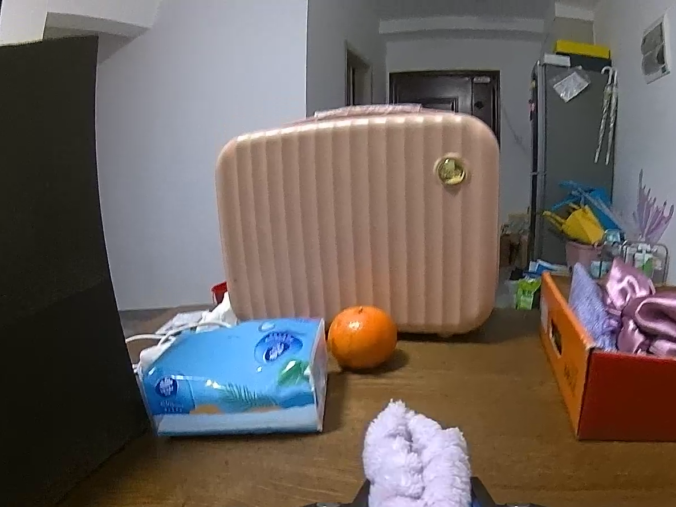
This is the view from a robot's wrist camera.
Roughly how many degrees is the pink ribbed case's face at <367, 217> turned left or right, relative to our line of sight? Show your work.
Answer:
Normal (right, down, forward): [-0.28, 0.19, -0.94]
Result: Left by 13°
